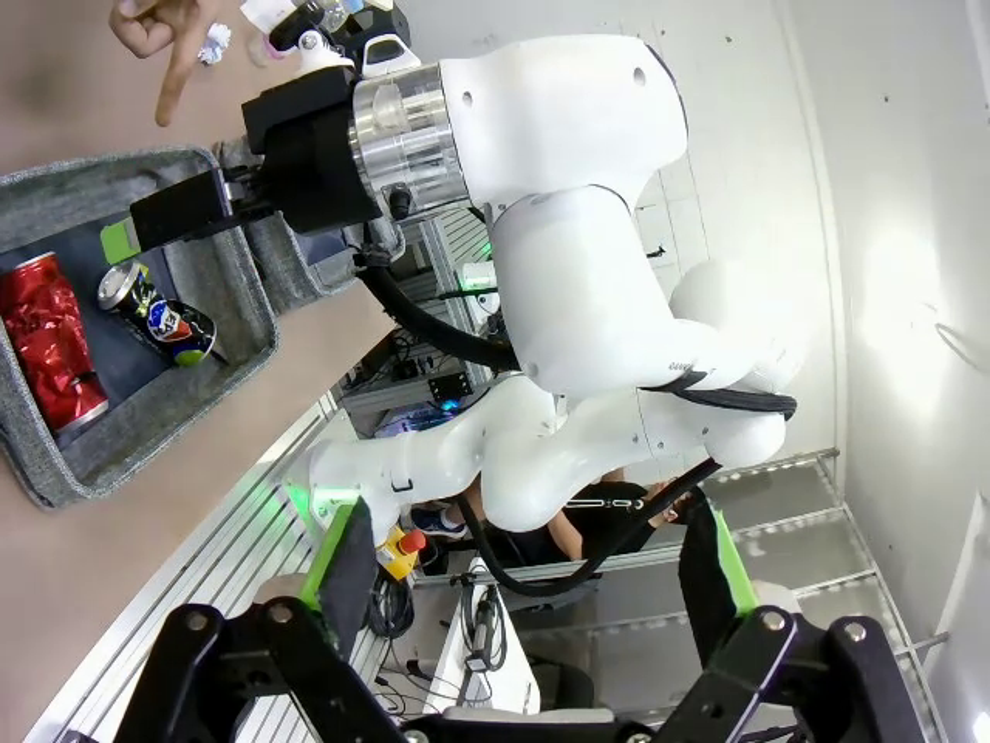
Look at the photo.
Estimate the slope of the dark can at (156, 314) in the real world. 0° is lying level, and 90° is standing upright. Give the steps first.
Ends: right (208, 354); left (106, 274)
Axis, left to right (right, down, forward): (0.32, 0.46, 0.83)
Up: (0.94, -0.19, -0.29)
Result: 1°
